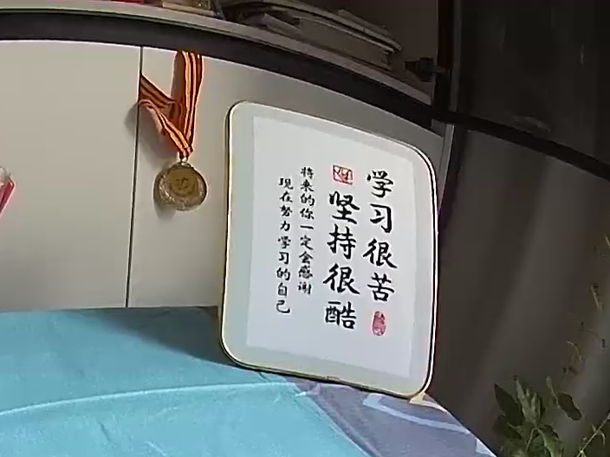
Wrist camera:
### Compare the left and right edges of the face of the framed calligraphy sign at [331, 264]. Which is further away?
Right.

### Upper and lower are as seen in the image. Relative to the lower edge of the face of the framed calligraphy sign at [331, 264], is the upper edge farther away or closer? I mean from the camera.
Farther away.

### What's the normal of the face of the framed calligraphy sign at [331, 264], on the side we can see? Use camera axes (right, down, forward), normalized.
x=0.34, y=-0.26, z=-0.90

